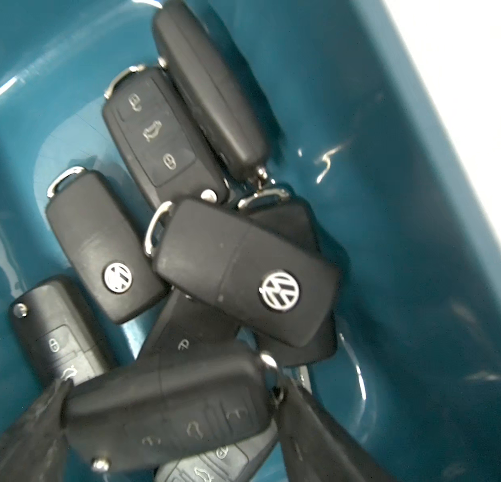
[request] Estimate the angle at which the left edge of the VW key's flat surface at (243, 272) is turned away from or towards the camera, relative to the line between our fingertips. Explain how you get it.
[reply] Normal (right, down, forward): [0.16, -0.01, -0.99]
Line between the fingertips: [0.96, 0.01, 0.27]
Result: Away by 7 degrees.
